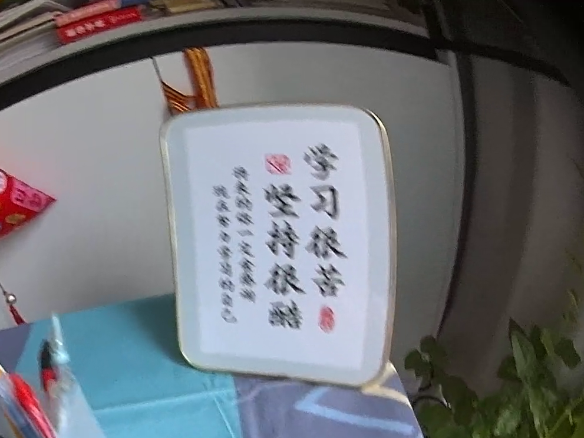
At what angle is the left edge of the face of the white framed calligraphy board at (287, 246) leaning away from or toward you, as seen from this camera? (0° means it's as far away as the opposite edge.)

4 degrees away from me

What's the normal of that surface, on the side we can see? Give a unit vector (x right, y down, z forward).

[-0.06, -0.05, -1.00]

